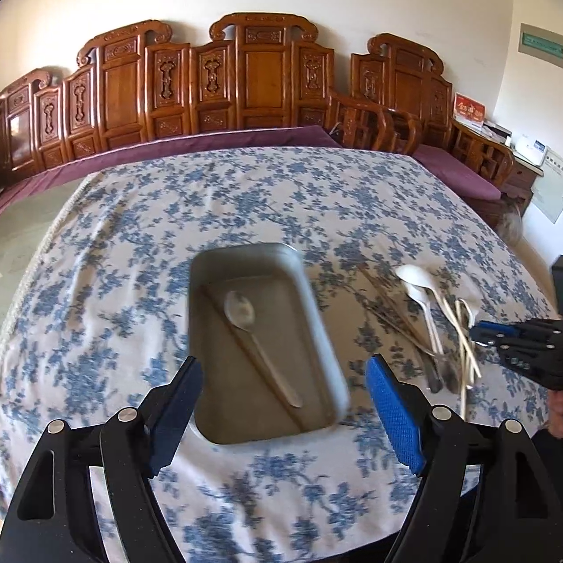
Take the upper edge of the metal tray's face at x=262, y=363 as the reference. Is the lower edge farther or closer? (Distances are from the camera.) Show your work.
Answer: Normal (right, down, forward): (0.06, -0.66, -0.75)
Result: Closer.
